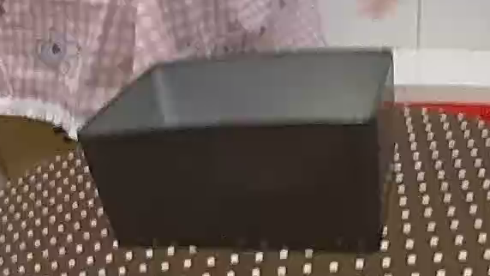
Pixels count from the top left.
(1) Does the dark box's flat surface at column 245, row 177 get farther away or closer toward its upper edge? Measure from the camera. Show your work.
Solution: Normal (right, down, forward): x=-0.29, y=0.47, z=-0.83
Result: Closer
